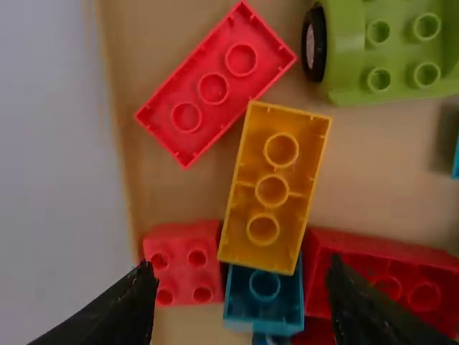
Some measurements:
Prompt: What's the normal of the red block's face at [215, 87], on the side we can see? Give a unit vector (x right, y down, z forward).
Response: (-0.11, 0.17, -0.98)

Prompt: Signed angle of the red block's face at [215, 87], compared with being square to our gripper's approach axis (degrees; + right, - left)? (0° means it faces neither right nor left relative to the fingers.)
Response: -5

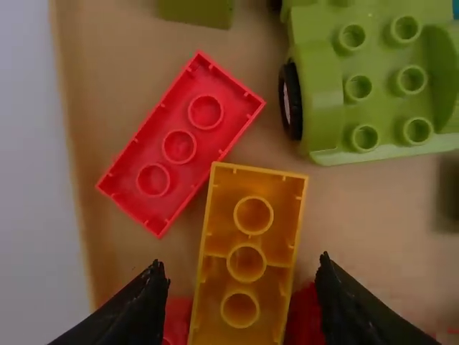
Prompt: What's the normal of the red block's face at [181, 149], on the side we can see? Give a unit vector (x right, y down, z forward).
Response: (-0.11, 0.06, -0.99)

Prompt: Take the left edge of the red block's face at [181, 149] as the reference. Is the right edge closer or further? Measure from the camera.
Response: Closer

